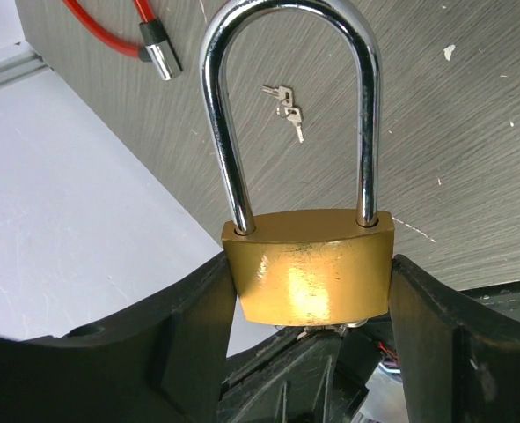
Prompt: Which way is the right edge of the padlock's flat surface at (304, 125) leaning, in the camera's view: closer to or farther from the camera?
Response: Closer to the camera.

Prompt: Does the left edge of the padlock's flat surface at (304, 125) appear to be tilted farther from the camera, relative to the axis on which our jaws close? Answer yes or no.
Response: Yes.

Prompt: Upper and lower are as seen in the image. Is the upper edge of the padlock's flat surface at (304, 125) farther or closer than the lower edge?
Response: Closer.

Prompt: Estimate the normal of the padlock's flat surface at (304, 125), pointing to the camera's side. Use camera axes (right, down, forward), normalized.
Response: x=-0.66, y=0.60, z=-0.45

